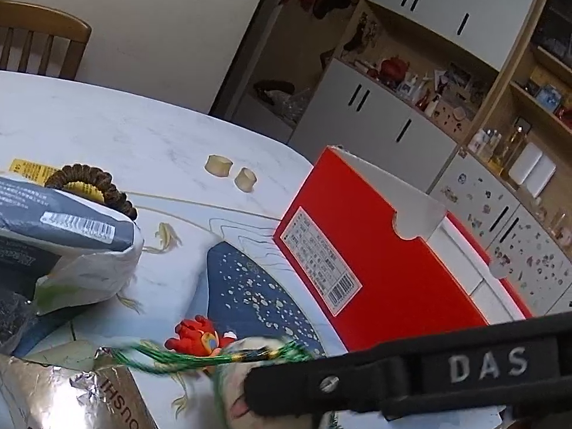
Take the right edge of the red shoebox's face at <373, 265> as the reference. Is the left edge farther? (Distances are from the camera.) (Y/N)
Y

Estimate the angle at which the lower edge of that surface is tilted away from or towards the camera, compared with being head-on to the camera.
Towards the camera by 6°

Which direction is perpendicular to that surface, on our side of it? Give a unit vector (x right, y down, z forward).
[-0.69, -0.14, -0.71]

